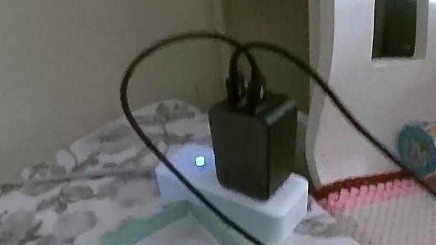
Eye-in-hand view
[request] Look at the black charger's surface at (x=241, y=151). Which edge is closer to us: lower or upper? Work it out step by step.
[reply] Normal (right, down, forward): [-0.56, 0.45, -0.70]
Result: upper
